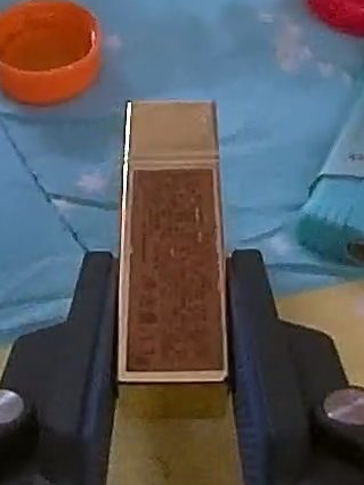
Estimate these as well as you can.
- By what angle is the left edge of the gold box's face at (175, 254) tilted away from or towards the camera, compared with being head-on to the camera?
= 0 deg
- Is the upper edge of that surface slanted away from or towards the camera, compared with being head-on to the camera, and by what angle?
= 31 deg away
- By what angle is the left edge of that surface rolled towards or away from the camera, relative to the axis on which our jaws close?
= 0 deg
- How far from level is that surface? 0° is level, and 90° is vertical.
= 3 deg
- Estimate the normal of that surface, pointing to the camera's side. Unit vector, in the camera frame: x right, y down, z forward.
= (0.01, -0.53, -0.85)
